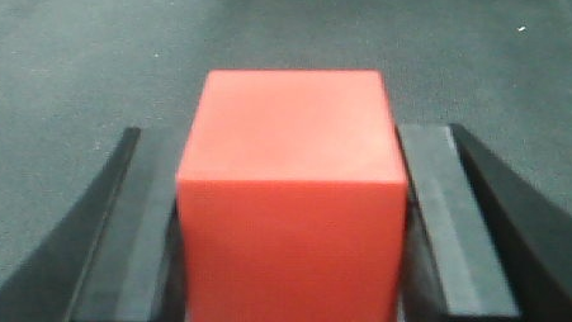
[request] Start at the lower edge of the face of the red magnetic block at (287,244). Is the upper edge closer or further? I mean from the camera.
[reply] closer
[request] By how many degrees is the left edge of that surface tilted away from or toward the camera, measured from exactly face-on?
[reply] 0°
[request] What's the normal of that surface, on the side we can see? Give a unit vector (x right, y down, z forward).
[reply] (-0.01, 0.62, -0.79)
